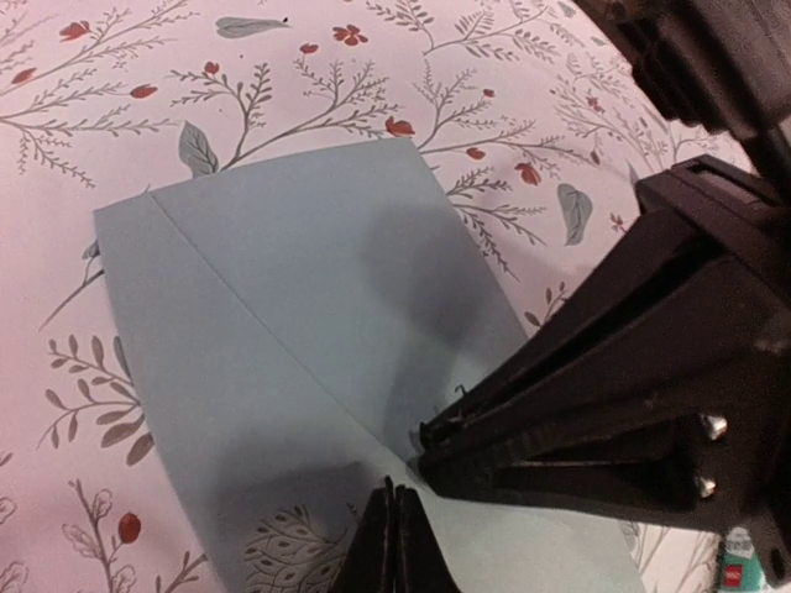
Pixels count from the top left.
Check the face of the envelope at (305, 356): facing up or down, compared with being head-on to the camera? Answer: up
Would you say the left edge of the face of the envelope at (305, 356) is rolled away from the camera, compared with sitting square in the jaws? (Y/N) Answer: N
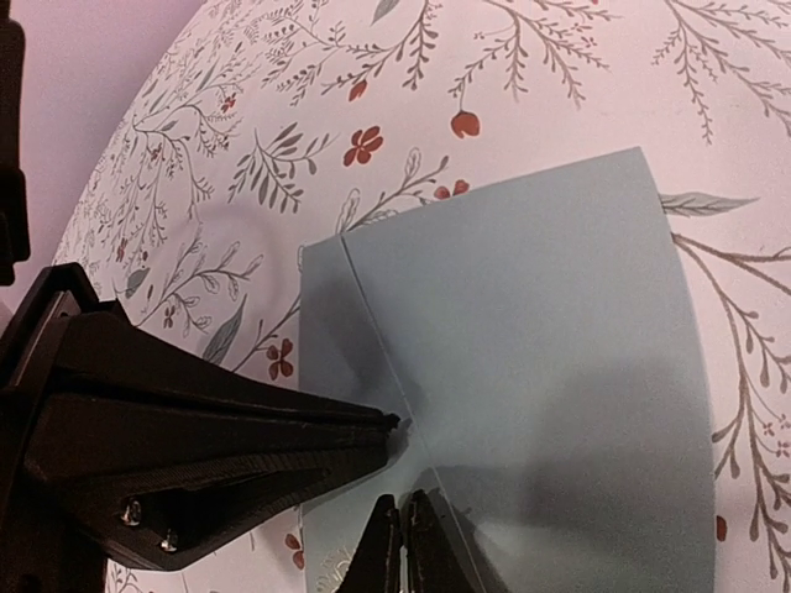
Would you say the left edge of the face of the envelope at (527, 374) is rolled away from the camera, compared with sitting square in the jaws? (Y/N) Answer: Y
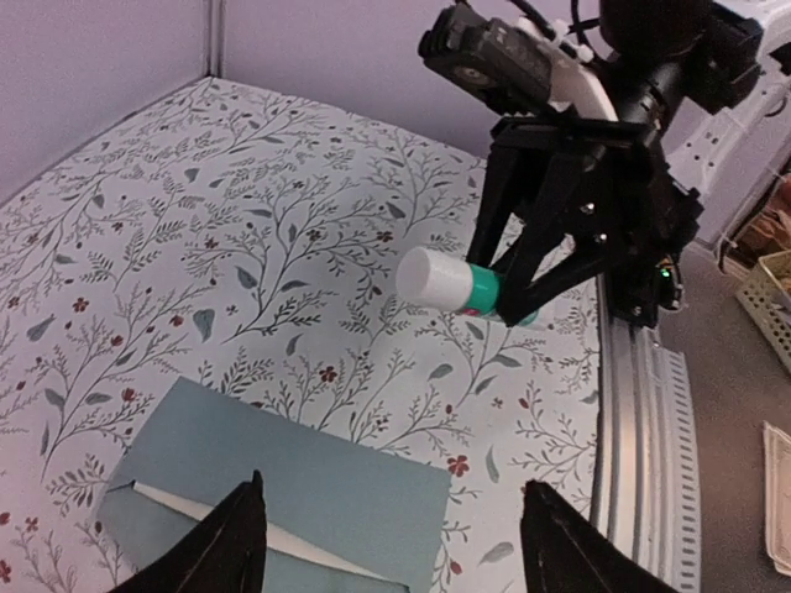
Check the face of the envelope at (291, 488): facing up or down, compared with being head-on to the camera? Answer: up
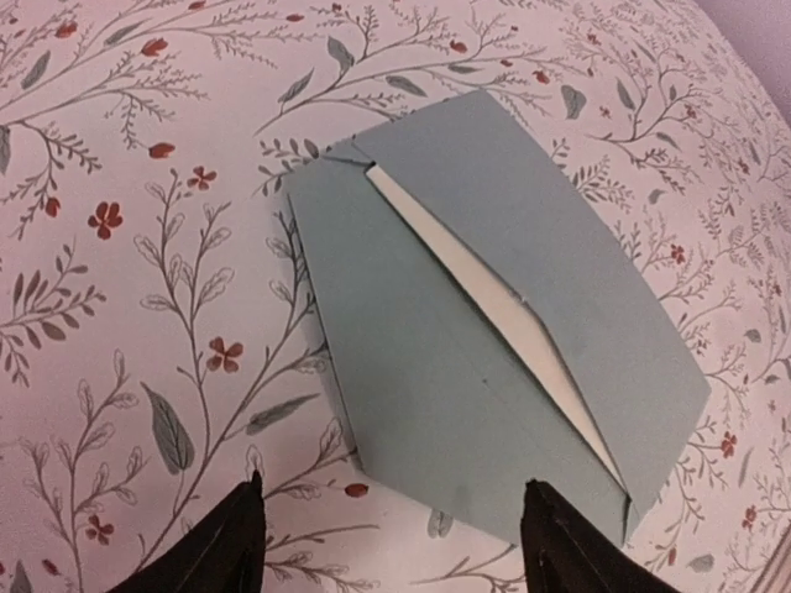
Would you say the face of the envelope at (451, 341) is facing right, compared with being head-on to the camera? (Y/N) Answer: Y
